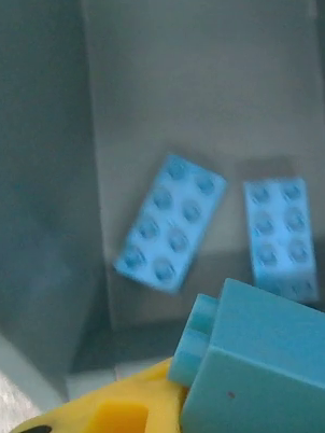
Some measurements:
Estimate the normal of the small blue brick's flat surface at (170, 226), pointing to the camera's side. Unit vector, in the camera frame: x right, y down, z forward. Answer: [-0.12, -0.09, -0.99]
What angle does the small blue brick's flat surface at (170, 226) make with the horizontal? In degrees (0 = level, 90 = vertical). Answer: 2 degrees.
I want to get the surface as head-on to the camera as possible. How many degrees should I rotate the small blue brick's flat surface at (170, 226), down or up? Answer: Turn it down by 4 degrees.
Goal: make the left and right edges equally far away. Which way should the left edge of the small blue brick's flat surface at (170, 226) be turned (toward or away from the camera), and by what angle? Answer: Turn it toward the camera by 6 degrees.
